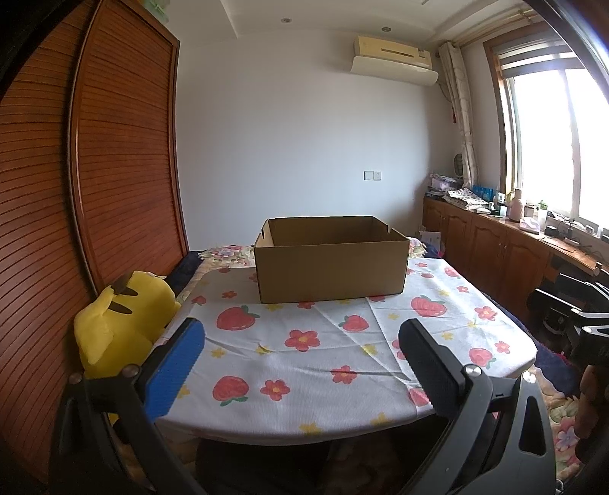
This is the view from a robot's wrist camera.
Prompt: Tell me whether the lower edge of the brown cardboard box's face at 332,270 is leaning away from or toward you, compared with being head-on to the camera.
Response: Away

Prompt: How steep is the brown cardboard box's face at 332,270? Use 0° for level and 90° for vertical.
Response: 86°

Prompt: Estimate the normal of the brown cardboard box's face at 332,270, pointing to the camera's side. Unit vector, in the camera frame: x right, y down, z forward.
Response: x=0.07, y=0.37, z=-0.93

